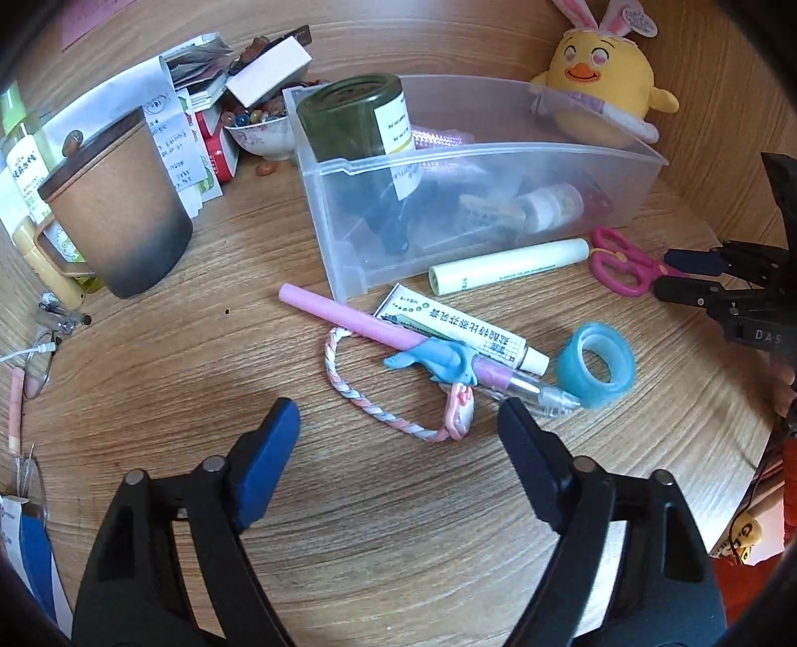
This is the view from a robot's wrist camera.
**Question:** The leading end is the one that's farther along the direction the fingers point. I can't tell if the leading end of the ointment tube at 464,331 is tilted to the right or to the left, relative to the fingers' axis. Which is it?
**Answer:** Left.

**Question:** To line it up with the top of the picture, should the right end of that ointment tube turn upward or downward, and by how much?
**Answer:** Turn it up by 23°.

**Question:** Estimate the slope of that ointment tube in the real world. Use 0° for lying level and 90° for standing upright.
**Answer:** 4°.

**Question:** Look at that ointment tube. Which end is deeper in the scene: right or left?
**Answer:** Left.

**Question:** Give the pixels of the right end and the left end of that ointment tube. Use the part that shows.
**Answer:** 547,366 and 380,296

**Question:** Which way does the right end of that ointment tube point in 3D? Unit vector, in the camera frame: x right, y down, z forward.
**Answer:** (0.86, 0.38, -0.33)

